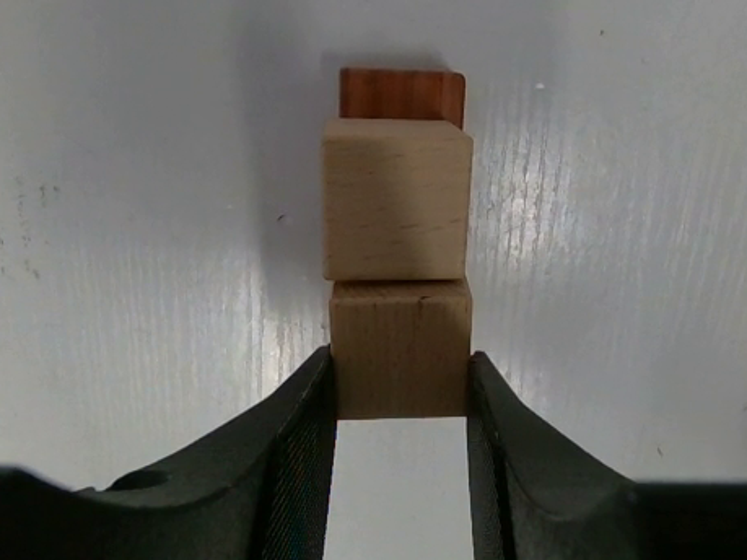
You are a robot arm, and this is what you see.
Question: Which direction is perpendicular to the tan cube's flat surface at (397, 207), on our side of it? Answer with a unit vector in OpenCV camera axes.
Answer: [0.03, 0.38, -0.93]

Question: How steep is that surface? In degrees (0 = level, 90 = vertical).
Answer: 2°.

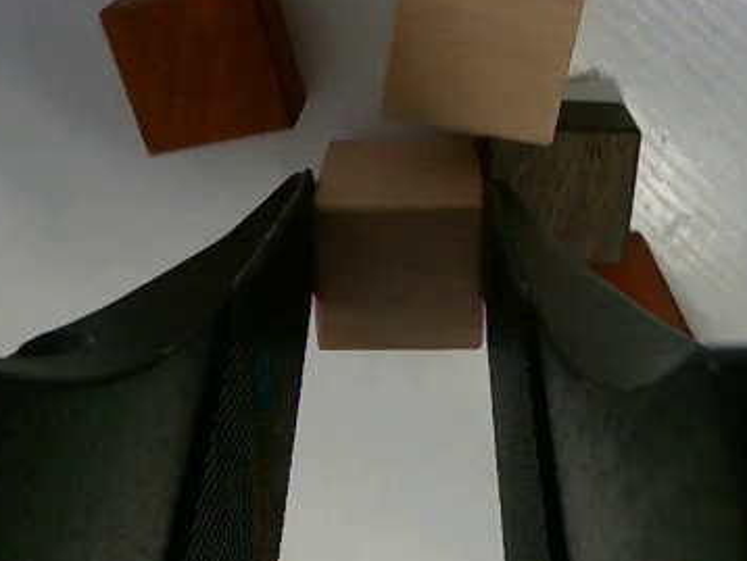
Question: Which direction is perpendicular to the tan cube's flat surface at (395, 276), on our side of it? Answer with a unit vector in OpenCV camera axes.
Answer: [-0.02, 0.42, -0.91]

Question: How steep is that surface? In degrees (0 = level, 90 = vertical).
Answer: 9°.

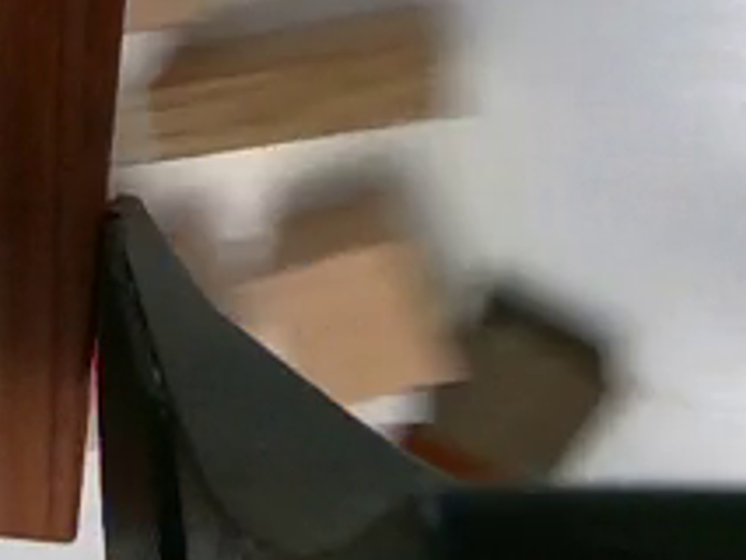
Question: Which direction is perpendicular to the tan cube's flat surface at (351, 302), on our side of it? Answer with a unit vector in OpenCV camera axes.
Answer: [-0.04, 0.36, -0.93]

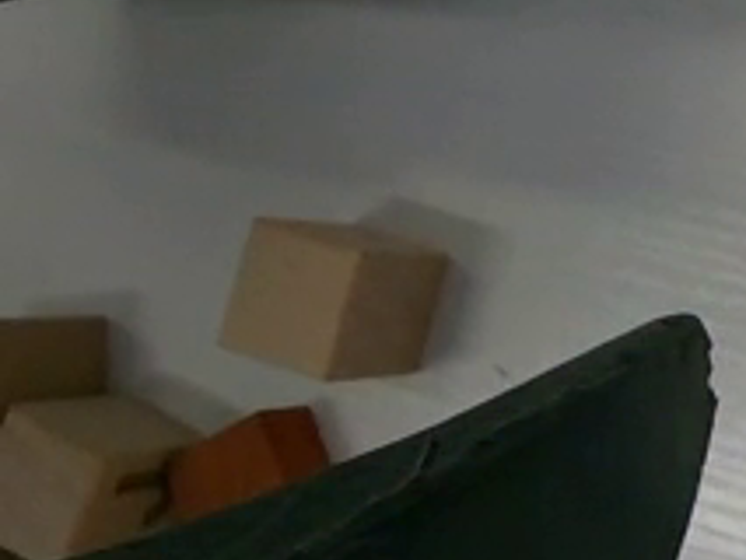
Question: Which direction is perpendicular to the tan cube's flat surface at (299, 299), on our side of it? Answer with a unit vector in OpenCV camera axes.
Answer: [-0.64, -0.03, -0.77]

